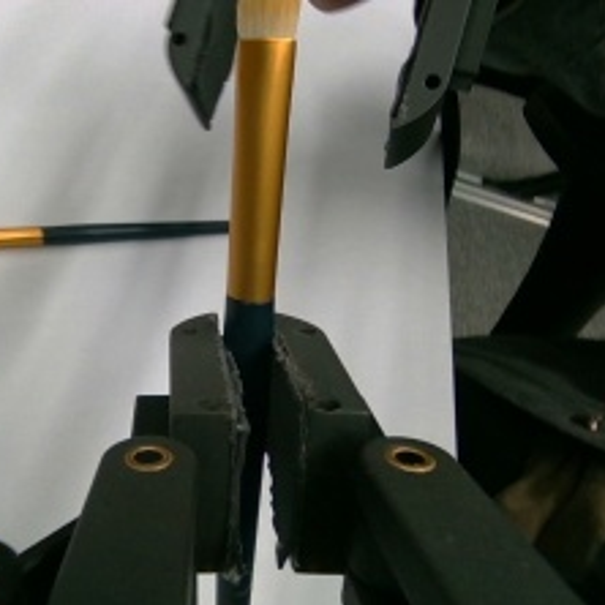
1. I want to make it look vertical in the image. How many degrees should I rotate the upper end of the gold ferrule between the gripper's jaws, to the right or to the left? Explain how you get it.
Ends: upper 266,38; lower 251,303
Result: Turn it 3 degrees to the left.
